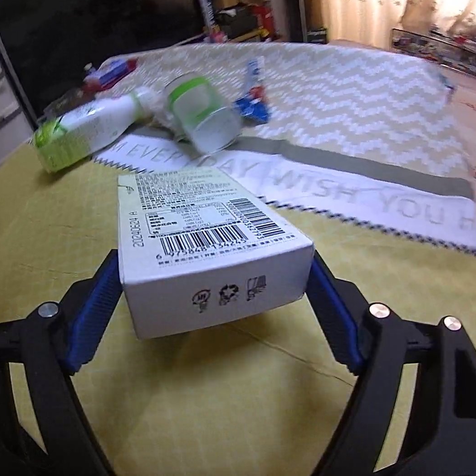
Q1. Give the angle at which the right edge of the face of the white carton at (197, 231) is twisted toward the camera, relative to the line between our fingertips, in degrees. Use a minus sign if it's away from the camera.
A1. 1

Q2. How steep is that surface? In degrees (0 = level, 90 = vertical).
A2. 21 degrees.

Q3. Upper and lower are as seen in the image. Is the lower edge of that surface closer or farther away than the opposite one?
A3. Closer.

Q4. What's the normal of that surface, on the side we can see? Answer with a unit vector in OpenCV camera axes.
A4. (0.03, -0.81, -0.59)

